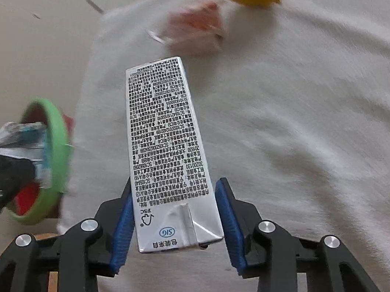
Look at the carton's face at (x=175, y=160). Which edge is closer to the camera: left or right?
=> right
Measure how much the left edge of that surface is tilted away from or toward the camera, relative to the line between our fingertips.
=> 11 deg away
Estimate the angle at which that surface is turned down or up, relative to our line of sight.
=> 19 deg up
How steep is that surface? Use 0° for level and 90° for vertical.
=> 20 deg
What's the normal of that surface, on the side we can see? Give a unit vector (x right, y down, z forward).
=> (-0.12, -0.37, -0.92)
